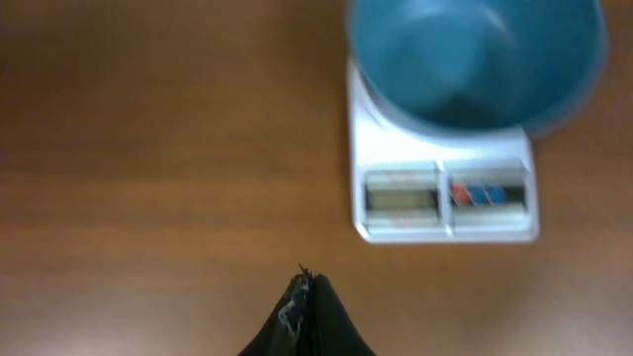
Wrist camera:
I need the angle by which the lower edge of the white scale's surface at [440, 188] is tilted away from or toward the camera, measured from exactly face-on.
toward by 4°

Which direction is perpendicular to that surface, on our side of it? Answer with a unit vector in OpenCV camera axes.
(-0.07, -0.10, -0.99)

